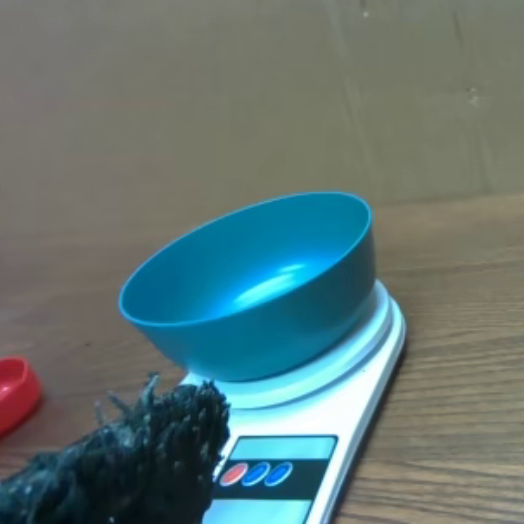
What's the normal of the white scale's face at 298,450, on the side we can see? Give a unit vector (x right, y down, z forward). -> x=-0.38, y=-0.79, z=-0.48
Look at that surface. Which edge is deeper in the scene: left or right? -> left
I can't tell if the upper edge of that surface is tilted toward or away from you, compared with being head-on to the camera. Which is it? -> away
